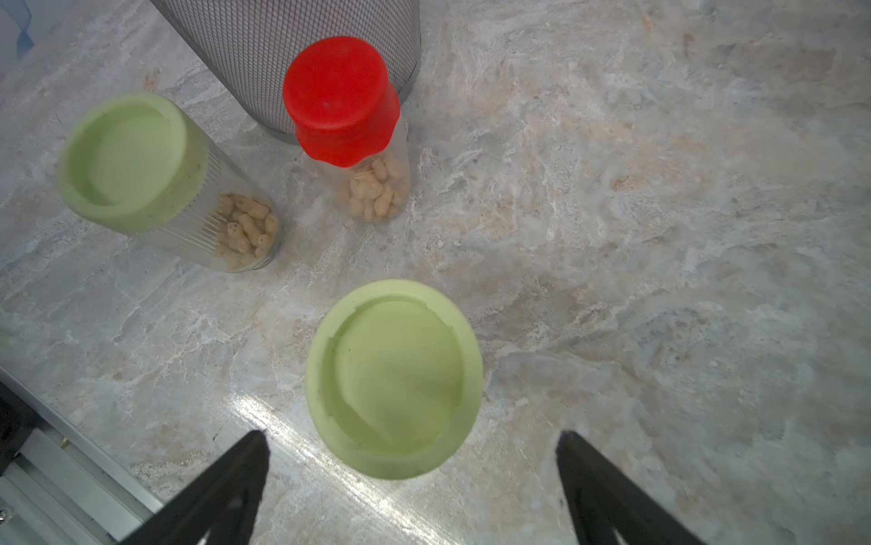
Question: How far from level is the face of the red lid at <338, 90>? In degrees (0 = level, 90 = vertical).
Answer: 3 degrees.

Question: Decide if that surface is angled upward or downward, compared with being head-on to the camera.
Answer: Upward.

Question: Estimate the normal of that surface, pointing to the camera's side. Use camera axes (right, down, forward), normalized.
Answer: x=0.03, y=-0.23, z=-0.97

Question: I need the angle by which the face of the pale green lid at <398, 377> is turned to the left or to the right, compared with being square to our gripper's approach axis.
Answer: To the left by 4 degrees.

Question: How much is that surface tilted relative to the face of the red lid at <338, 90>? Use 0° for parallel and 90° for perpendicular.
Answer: 2 degrees.

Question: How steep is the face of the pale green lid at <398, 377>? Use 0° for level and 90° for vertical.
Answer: 1 degree.

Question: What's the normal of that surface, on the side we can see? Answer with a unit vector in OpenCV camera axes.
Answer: x=0.00, y=-0.26, z=-0.97

